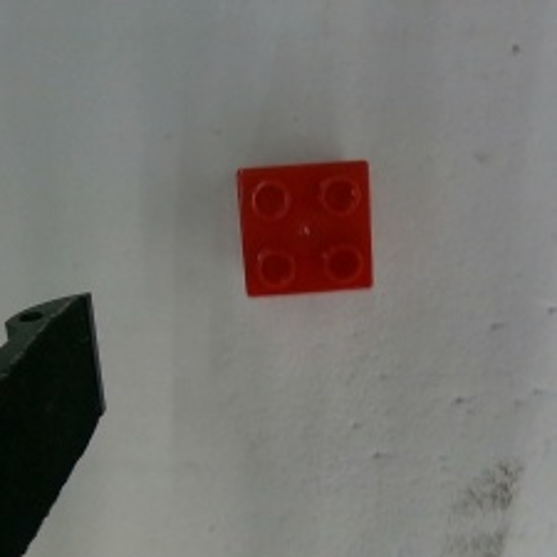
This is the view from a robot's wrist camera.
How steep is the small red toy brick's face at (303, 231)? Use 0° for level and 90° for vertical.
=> 3 deg.
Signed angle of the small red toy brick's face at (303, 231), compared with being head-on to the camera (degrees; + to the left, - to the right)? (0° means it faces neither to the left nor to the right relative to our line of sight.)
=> -5
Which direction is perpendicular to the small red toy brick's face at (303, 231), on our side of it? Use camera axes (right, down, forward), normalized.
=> (0.04, 0.11, -0.99)
